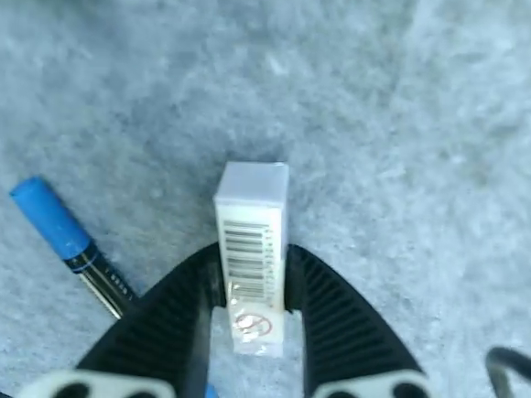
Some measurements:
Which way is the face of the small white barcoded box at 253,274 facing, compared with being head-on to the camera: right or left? left
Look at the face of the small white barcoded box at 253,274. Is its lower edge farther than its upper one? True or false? true
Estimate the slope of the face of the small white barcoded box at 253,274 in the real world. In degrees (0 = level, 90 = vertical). 1°
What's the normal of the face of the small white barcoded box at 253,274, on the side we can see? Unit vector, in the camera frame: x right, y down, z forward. x=-0.12, y=0.65, z=-0.75
